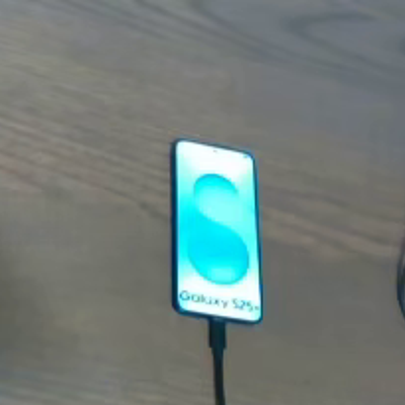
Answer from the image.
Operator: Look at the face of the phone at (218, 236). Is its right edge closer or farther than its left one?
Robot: farther
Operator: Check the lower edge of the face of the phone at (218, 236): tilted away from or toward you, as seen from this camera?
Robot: toward
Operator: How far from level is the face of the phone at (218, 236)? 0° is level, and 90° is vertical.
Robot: 2°
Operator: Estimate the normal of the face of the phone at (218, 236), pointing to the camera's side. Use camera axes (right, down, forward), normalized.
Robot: (0.47, -0.47, -0.75)
